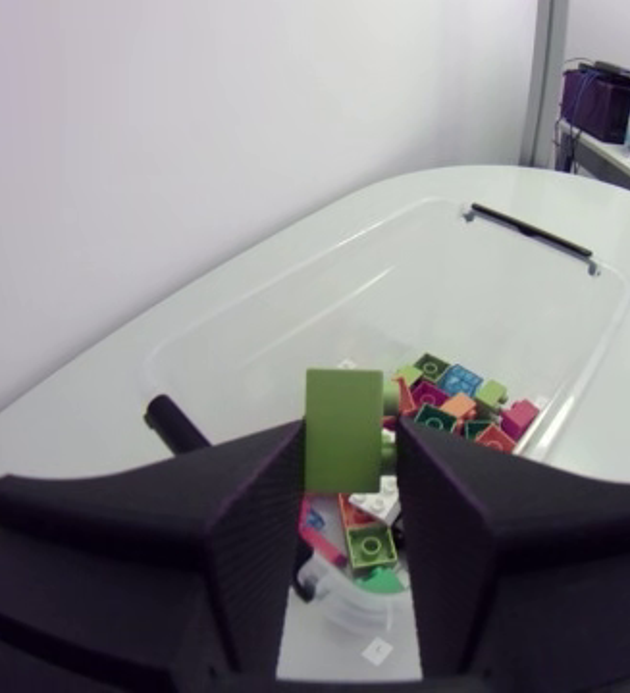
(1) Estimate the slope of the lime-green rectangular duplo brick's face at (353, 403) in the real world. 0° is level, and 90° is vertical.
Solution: 32 degrees
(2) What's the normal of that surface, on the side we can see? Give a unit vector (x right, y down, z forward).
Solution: x=-0.08, y=-0.25, z=-0.97
